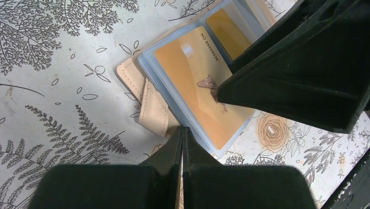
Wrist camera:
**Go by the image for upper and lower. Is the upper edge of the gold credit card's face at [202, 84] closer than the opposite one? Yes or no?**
No

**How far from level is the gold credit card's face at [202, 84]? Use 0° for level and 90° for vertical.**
6 deg

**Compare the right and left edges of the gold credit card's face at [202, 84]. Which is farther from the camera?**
Right

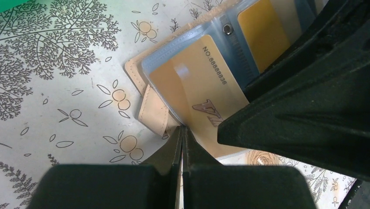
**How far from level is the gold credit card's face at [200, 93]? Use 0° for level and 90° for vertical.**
53 deg

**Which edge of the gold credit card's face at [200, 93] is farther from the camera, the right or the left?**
Left

